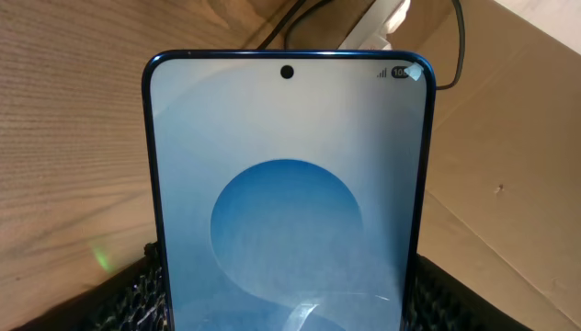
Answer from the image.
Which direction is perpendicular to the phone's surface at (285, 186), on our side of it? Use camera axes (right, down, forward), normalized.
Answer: x=0.00, y=0.22, z=-0.98
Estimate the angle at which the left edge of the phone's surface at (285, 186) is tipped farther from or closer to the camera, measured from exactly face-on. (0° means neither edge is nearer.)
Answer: Farther from the camera by 1 degree.
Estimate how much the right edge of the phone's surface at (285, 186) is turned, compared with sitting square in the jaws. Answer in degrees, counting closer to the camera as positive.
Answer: 0
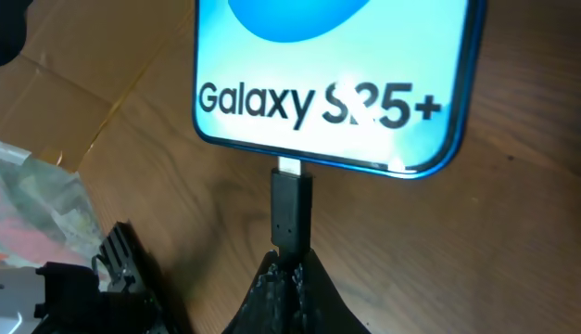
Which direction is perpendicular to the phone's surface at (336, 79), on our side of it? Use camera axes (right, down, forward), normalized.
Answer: x=-0.48, y=0.08, z=-0.88
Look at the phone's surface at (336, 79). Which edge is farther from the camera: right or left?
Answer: The left edge.
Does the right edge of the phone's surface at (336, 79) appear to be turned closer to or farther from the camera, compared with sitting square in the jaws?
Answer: Closer to the camera.
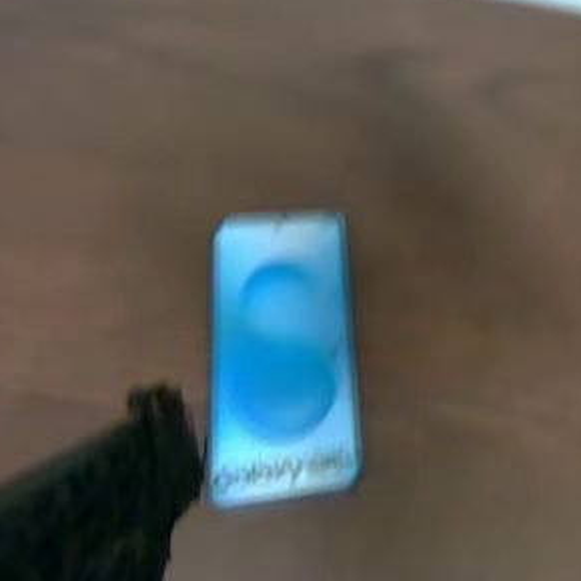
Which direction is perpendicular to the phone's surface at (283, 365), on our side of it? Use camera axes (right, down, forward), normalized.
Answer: x=-0.08, y=-0.35, z=-0.93
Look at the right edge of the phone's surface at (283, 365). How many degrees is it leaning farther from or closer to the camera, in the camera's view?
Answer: Closer to the camera by 5 degrees.
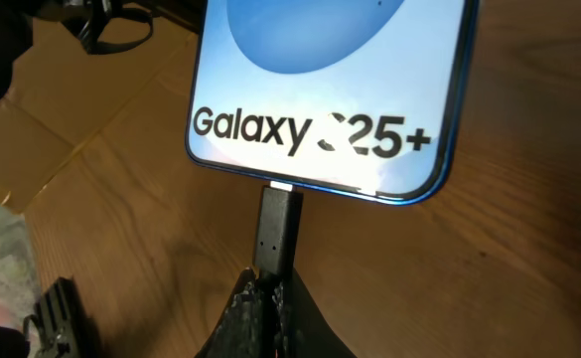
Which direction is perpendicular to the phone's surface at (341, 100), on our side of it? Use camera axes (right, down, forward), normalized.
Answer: x=-0.38, y=-0.05, z=-0.92
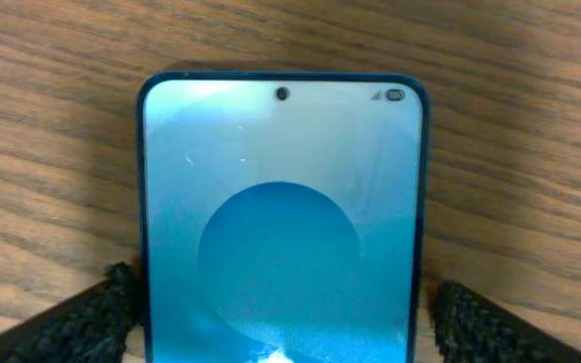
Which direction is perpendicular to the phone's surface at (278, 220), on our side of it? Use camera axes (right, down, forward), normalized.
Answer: x=0.01, y=0.11, z=-0.99
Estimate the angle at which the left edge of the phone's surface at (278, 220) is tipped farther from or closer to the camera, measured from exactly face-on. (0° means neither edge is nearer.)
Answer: Farther from the camera by 2 degrees.
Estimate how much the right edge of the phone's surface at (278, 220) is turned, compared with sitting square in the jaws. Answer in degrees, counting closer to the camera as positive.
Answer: 0
